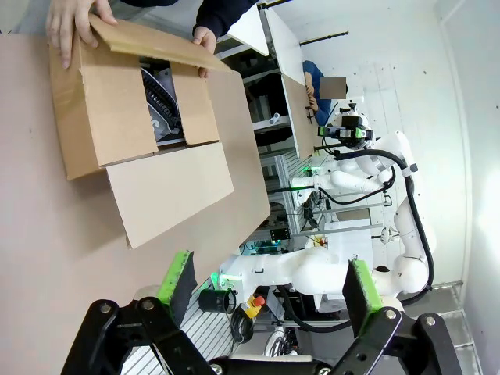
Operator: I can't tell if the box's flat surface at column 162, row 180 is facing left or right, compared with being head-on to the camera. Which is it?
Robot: right
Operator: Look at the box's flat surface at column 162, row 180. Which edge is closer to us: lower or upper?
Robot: lower
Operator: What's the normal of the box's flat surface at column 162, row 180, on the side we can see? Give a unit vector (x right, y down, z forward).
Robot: x=0.90, y=-0.15, z=-0.41
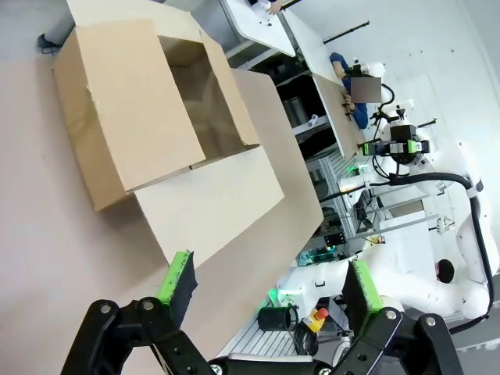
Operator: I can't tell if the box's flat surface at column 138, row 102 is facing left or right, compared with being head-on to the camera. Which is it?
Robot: right
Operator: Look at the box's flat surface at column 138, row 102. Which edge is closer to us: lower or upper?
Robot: lower
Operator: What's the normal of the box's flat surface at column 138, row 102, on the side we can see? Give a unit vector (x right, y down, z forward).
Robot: x=0.62, y=-0.17, z=-0.77
